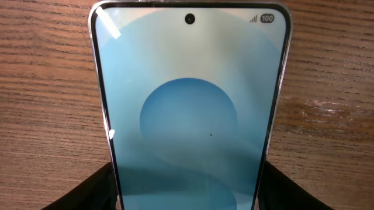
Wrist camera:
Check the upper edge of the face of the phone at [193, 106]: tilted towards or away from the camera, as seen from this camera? Towards.
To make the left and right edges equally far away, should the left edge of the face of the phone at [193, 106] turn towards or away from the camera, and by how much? Turn it 5° away from the camera.
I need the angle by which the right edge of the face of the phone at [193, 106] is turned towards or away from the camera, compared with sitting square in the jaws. 3° away.
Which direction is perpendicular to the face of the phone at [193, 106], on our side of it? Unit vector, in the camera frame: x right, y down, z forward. (0.04, 0.33, -0.94)
